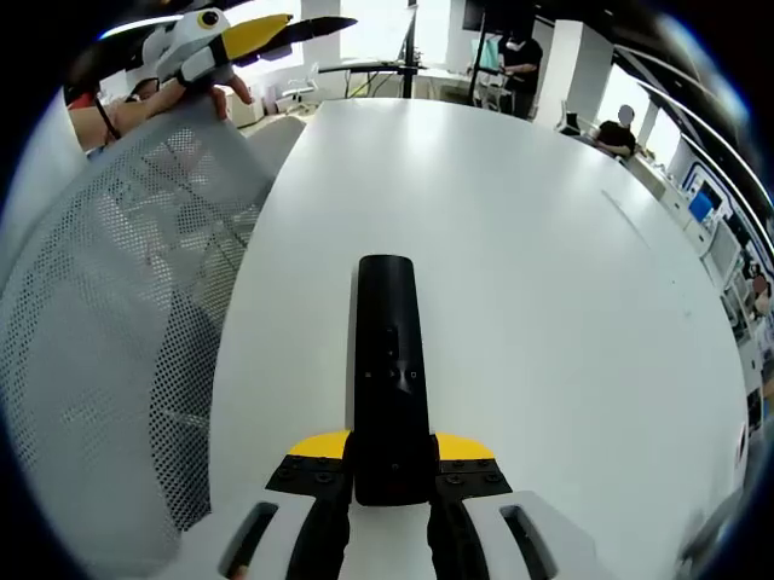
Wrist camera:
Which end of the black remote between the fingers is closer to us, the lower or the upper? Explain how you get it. Ends: upper (x=388, y=255); lower (x=391, y=505)
Axis, lower to upper (right, down, forward): [-0.01, -0.84, 0.54]
Result: lower
